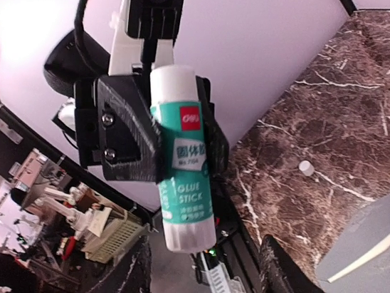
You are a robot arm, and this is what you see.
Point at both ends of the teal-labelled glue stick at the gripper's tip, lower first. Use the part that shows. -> (192, 253) and (177, 64)
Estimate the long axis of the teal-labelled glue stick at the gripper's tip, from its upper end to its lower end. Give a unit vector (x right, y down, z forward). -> x=0.08, y=1.00, z=0.02
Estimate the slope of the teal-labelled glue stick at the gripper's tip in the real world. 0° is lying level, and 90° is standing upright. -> 39 degrees
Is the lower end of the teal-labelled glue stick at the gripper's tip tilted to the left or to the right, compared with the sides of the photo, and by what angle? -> right by 5 degrees
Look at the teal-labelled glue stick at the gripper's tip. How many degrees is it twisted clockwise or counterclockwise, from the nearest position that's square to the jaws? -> CCW by 5 degrees
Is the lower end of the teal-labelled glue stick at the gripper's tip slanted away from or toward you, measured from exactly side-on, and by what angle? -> away by 5 degrees
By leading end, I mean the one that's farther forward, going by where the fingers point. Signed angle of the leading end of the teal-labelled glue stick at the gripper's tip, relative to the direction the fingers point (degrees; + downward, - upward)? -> -60
